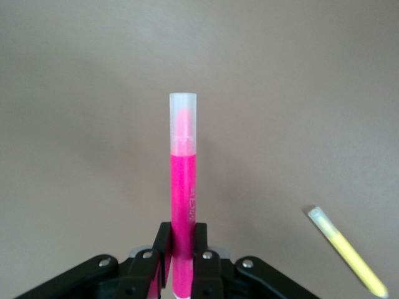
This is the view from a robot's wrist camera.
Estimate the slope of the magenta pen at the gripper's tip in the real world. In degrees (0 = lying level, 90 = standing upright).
5 deg
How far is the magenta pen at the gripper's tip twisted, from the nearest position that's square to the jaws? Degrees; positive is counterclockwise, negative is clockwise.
-1
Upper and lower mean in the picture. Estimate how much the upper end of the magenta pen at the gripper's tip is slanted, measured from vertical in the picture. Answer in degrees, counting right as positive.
0
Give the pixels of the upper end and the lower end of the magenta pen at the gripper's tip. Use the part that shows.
(x=182, y=93) and (x=184, y=298)
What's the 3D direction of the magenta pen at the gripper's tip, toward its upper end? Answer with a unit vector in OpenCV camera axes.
[0.00, -1.00, -0.05]
